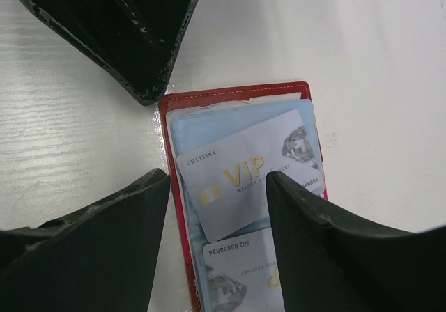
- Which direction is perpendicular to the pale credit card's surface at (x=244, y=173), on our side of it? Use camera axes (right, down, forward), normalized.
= [0.36, -0.03, -0.93]
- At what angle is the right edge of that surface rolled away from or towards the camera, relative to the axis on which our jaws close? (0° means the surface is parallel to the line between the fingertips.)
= Away by 21 degrees
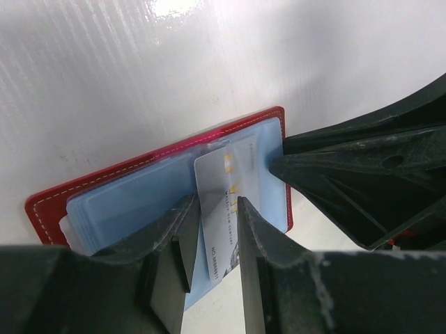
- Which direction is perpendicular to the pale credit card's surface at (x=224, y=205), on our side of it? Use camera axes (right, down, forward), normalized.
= [0.64, 0.22, -0.73]
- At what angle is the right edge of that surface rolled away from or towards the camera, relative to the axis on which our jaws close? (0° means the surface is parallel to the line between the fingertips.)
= Away by 40 degrees
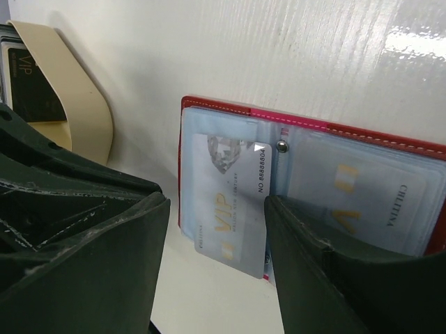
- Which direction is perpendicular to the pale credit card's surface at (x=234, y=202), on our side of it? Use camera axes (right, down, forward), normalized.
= [-0.60, 0.22, -0.77]
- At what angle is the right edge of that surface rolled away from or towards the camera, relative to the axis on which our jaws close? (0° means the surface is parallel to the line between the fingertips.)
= Towards by 37 degrees
